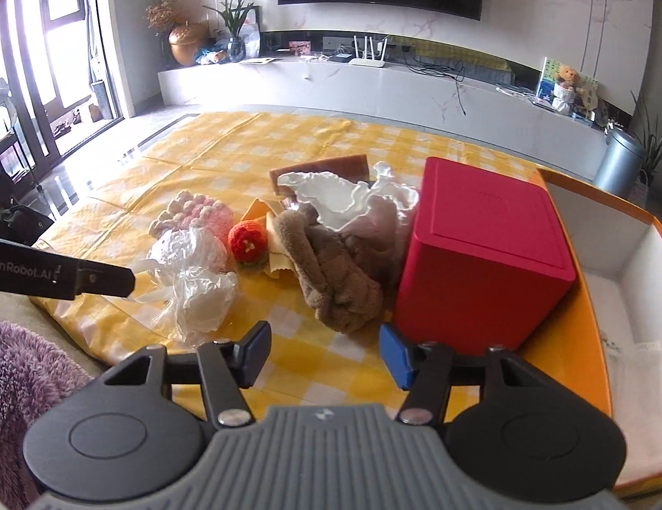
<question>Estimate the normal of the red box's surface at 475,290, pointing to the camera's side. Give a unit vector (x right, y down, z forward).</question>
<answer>x=-0.31, y=0.66, z=-0.68</answer>
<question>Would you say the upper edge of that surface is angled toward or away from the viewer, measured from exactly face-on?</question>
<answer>Toward the viewer</answer>
